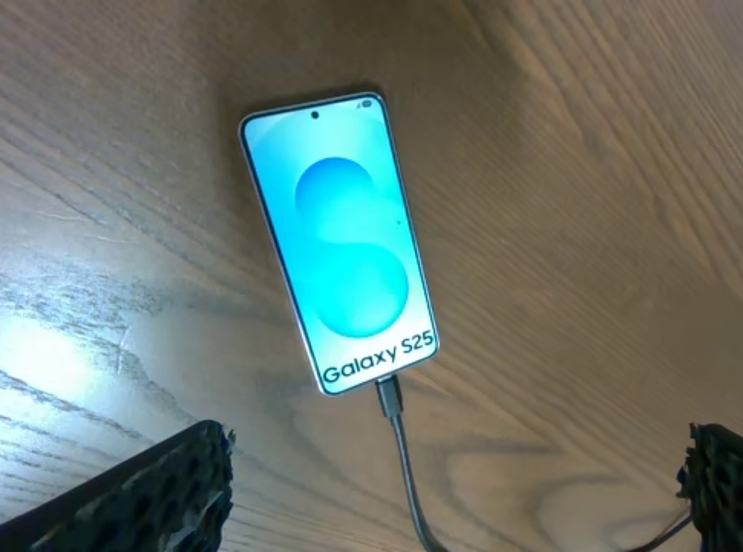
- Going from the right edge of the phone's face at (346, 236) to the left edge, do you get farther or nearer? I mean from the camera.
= Nearer
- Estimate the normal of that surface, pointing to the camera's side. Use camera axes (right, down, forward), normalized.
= (0.29, 0.20, -0.93)
